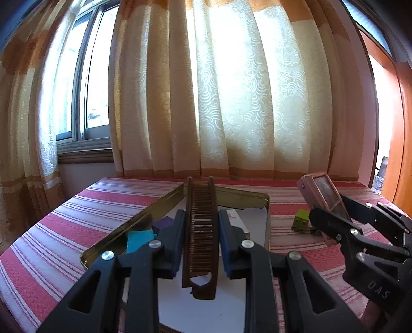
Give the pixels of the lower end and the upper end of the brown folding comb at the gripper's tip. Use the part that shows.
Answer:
[200, 299] and [203, 177]
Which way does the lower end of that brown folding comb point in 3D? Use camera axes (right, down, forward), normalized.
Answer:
x=0.00, y=0.70, z=-0.71
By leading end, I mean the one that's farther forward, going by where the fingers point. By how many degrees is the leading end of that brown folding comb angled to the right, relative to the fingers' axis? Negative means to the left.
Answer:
2
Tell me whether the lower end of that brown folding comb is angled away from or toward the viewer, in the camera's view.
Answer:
toward
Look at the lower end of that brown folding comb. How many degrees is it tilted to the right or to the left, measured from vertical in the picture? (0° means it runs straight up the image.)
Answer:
1 deg left
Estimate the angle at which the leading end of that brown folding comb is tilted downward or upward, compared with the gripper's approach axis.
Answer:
32 deg up
